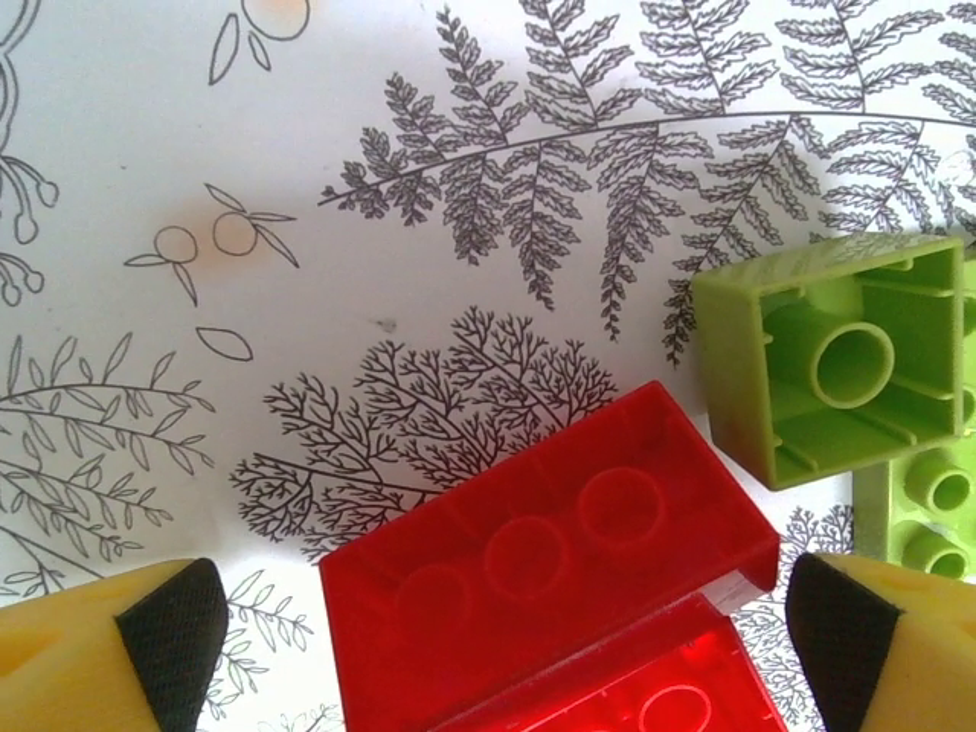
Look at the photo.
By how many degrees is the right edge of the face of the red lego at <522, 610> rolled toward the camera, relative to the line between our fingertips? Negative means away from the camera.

12

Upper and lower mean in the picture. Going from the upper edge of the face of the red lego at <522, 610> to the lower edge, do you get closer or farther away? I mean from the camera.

closer

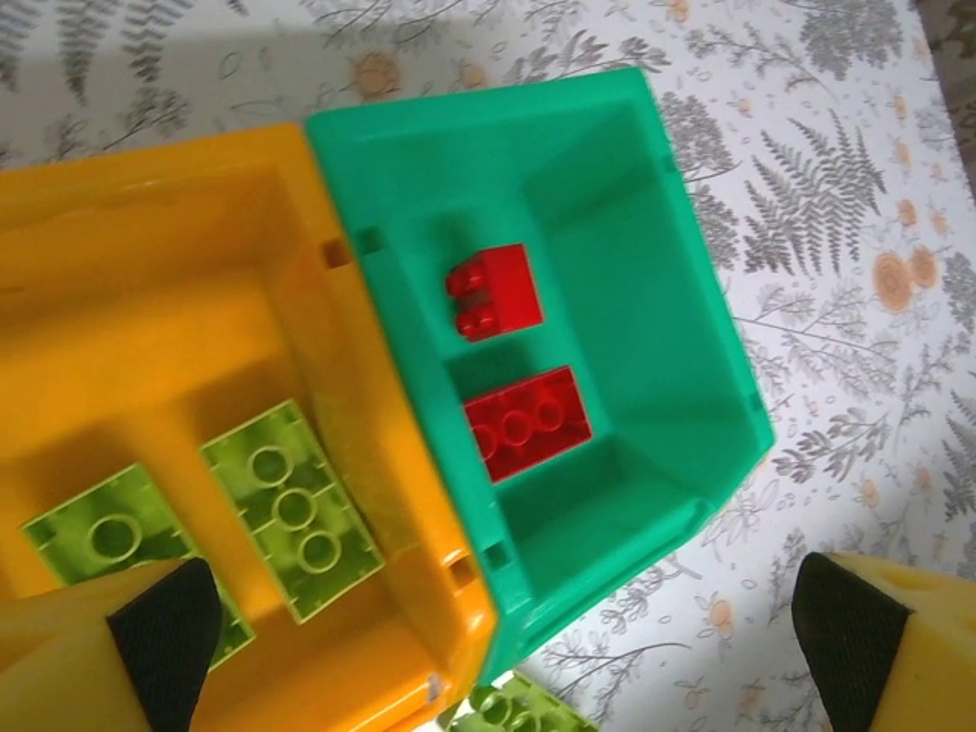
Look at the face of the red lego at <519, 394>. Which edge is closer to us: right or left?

the left edge

